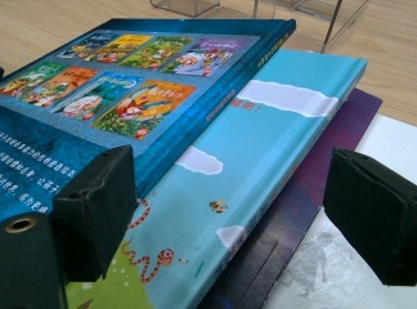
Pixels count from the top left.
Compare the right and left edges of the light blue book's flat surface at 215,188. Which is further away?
The left edge

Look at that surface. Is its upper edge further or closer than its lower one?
Further

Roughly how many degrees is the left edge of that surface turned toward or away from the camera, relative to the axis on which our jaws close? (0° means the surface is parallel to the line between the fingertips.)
12 deg away from the camera

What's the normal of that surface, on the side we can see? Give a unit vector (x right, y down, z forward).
[-0.19, -0.70, -0.69]

